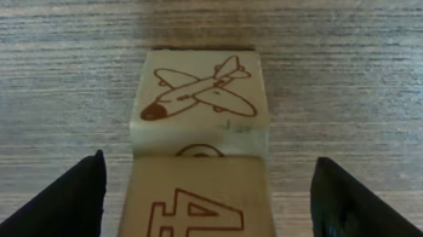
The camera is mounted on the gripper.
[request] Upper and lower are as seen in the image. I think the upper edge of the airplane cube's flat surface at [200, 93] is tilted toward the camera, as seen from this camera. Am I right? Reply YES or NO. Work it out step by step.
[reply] Normal (right, down, forward): x=0.02, y=-0.74, z=-0.67
Result: NO
